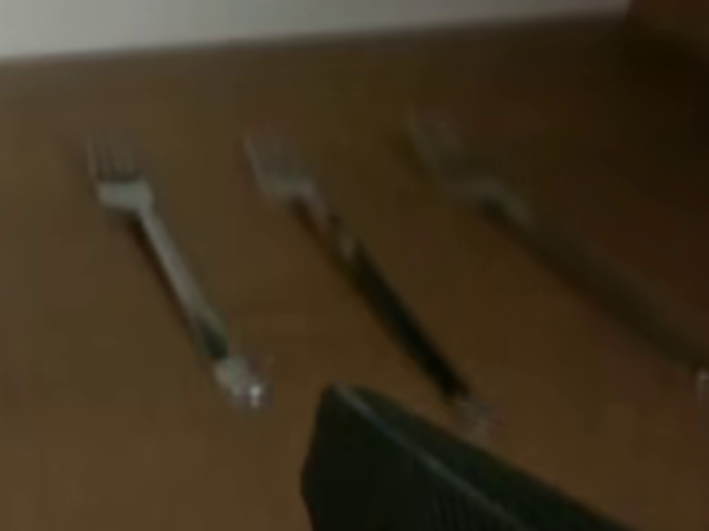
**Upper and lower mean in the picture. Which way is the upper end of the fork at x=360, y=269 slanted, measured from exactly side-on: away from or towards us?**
away from us

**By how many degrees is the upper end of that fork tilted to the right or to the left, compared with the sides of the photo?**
to the left by 39°

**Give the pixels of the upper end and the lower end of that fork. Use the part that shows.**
x=252, y=134 and x=484, y=424

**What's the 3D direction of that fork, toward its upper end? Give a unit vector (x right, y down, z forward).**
x=-0.40, y=-0.57, z=0.72

